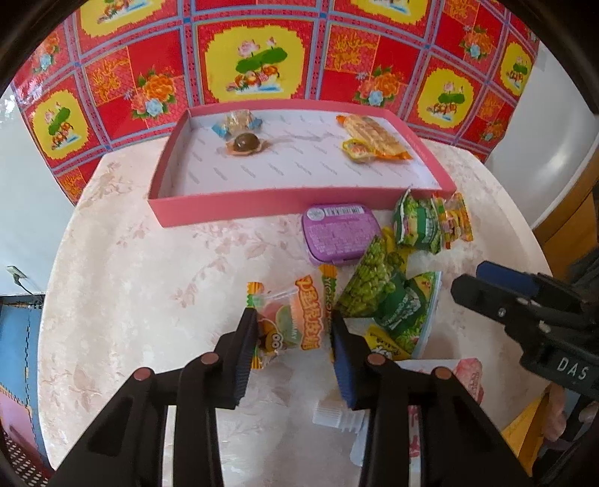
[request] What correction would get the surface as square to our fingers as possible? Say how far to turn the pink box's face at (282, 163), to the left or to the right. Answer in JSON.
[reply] {"turn": "left", "degrees": 5}
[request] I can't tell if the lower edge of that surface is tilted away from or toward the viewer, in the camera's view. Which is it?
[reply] Toward.
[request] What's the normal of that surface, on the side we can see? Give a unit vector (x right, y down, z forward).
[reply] [0.12, -0.54, -0.84]
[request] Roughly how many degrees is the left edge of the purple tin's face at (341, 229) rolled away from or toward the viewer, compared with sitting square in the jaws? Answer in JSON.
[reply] {"direction": "toward", "degrees": 2}
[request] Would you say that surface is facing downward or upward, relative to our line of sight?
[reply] Up.
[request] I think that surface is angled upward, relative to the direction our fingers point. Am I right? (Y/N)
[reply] Y
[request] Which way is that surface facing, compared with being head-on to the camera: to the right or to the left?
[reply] Right.
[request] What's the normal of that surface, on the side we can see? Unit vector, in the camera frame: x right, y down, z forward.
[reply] [0.09, -0.53, -0.84]
